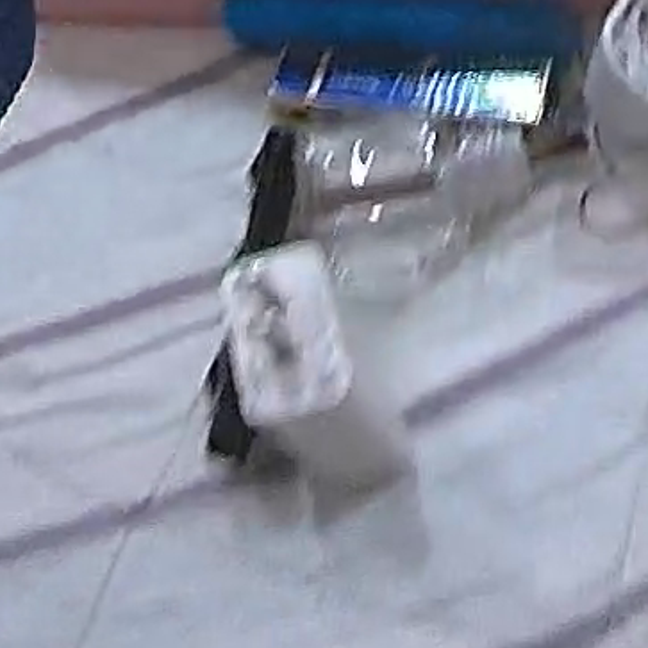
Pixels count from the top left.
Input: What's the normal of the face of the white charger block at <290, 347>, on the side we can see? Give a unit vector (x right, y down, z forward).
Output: x=-0.30, y=-0.37, z=-0.88
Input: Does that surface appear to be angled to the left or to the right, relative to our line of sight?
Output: left
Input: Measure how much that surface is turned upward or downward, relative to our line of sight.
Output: up by 22°
